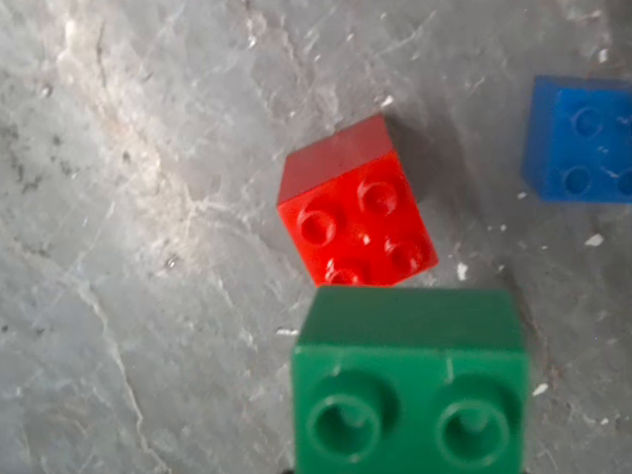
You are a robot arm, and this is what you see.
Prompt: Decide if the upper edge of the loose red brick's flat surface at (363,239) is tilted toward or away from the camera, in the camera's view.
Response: Toward

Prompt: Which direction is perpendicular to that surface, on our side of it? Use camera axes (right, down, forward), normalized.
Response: [-0.03, 0.34, -0.94]

